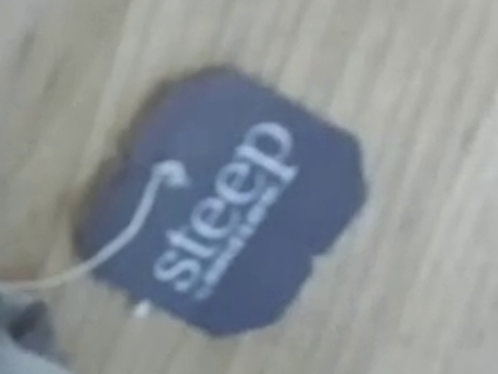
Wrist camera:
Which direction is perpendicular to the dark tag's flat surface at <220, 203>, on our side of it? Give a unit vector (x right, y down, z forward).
x=0.28, y=0.30, z=-0.91
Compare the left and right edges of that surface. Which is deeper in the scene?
The right edge
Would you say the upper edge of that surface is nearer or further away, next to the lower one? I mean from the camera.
Nearer
